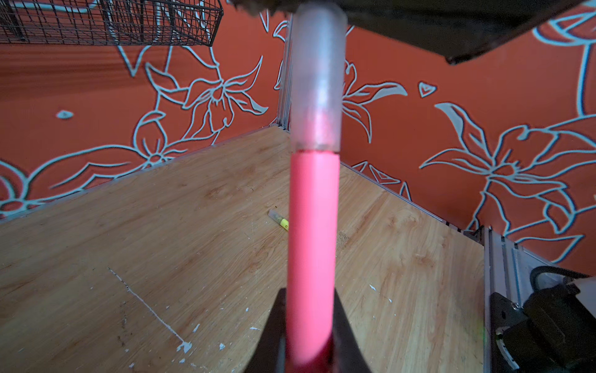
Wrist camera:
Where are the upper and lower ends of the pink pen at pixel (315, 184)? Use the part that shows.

(320, 2) and (309, 372)

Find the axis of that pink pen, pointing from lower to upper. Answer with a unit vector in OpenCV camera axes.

(0.02, -0.99, -0.14)

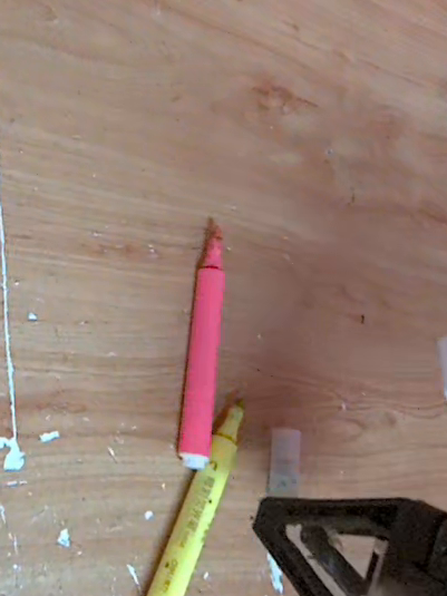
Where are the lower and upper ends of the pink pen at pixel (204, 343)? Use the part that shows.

(192, 469) and (215, 222)

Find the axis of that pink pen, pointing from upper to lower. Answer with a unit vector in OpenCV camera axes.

(-0.10, 0.96, -0.27)

